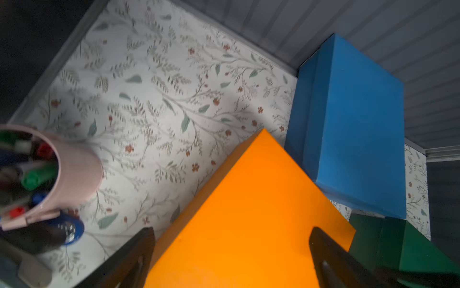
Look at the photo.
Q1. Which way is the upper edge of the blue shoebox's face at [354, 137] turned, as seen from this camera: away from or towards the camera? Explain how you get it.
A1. Normal (right, down, forward): x=0.33, y=-0.19, z=-0.93
Result: Away.

